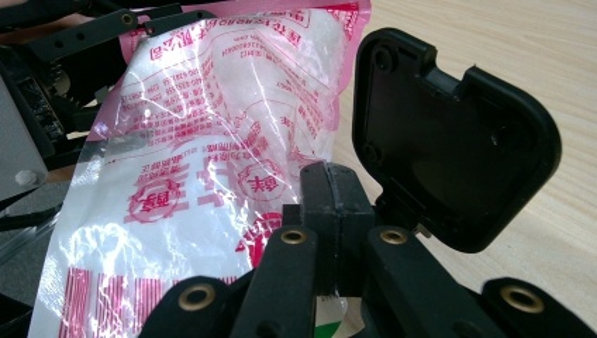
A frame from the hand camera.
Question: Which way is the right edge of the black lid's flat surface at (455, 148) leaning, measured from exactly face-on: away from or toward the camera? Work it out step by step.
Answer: Normal (right, down, forward): (-0.85, 0.46, -0.26)
Result: toward the camera

